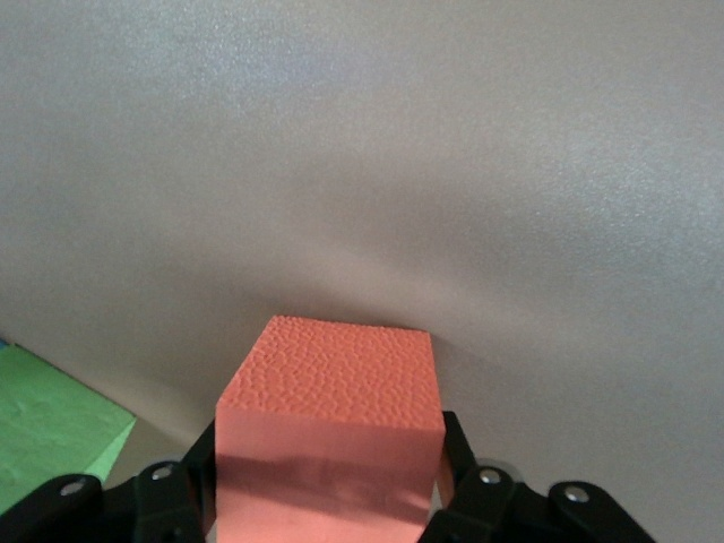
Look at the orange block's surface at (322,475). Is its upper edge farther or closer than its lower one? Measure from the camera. Closer.
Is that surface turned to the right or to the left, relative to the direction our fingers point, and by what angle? To the left by 1 degree.
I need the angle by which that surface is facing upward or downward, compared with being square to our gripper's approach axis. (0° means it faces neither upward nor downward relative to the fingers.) Downward by 9 degrees.
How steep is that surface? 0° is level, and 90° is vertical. 4 degrees.
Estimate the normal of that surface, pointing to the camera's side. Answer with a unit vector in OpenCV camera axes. [-0.03, 0.24, -0.97]
